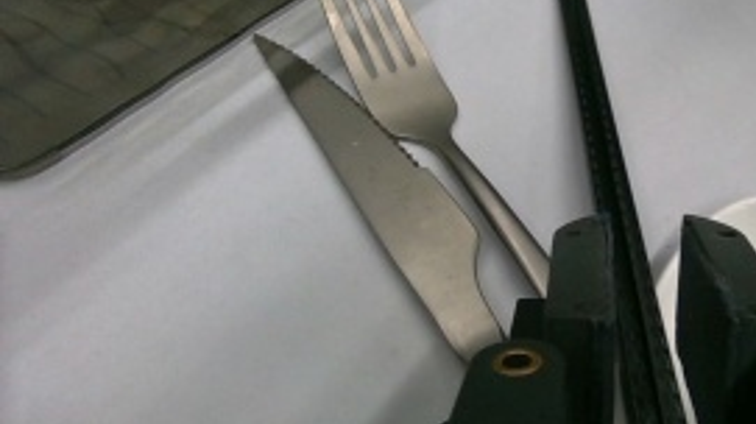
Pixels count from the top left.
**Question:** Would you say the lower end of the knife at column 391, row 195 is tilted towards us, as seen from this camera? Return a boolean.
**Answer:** true

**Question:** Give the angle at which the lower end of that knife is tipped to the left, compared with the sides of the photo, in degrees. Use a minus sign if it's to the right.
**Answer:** -36

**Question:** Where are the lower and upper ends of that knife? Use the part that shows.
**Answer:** column 498, row 341 and column 270, row 29

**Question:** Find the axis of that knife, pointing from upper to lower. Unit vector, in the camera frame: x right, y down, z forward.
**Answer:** (0.45, 0.68, -0.58)

